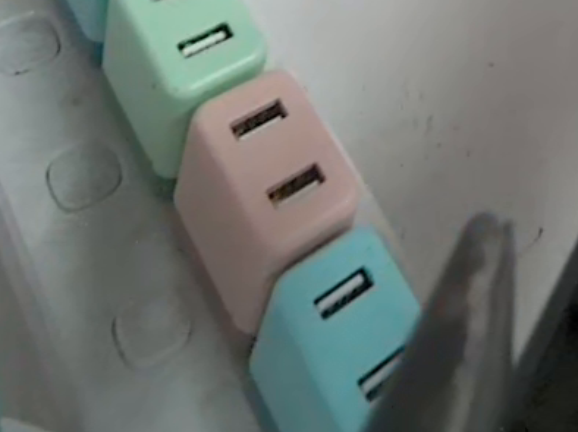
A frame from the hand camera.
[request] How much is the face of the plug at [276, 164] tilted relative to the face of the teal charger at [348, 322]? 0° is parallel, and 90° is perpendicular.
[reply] 1 degree
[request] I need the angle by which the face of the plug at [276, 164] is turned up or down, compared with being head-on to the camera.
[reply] up by 28 degrees
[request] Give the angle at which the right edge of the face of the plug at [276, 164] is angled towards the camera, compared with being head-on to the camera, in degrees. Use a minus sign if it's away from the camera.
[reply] -5
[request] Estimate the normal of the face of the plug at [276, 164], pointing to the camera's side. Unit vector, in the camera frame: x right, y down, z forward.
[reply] (0.09, -0.44, -0.89)
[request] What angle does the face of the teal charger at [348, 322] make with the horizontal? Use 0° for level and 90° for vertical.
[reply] 2 degrees
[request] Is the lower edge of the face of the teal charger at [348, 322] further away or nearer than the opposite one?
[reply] nearer
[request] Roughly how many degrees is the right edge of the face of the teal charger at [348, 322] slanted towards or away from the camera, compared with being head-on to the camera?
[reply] away by 7 degrees
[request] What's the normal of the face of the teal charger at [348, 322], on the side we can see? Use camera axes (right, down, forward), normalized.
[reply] (0.07, -0.43, -0.90)
